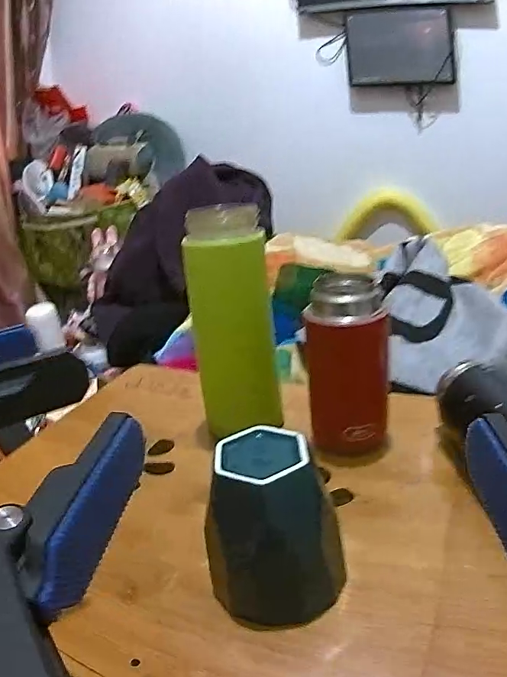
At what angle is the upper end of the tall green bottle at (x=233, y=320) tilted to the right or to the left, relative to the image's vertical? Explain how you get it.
Ends: upper (x=222, y=205); lower (x=247, y=435)
Result: Left by 6 degrees

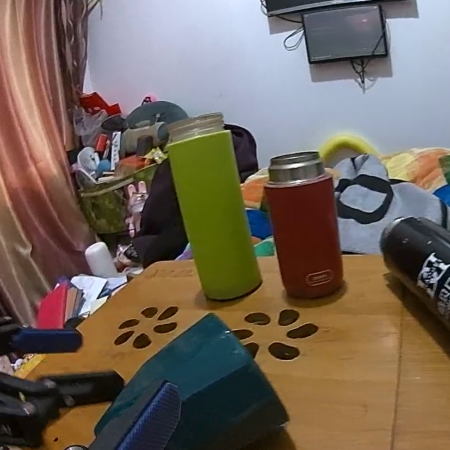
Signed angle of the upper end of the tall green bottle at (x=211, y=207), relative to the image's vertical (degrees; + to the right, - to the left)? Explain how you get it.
Ends: upper (x=194, y=117); lower (x=233, y=298)
Result: -12

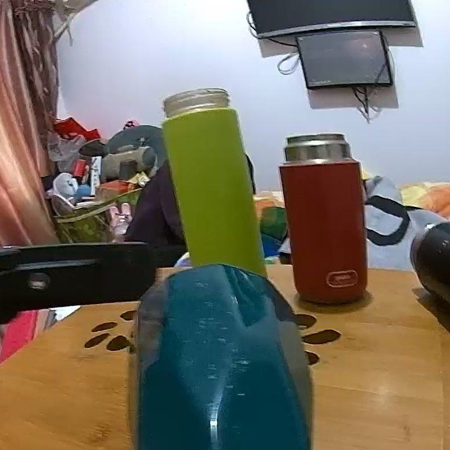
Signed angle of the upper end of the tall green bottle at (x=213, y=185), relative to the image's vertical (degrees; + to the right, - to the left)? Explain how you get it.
Ends: upper (x=190, y=90); lower (x=234, y=282)
Result: -13

